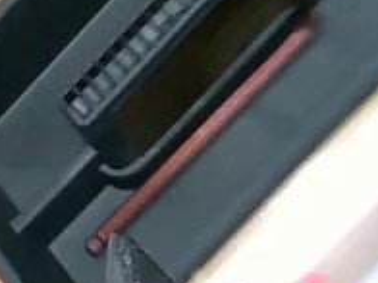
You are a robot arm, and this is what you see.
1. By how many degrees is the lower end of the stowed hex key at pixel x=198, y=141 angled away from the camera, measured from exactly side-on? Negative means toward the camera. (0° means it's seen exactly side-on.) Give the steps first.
Ends: lower x=89, y=250; upper x=313, y=25
Axis, upper to lower (right, down, forward): x=-0.70, y=0.71, z=-0.05
Result: -4
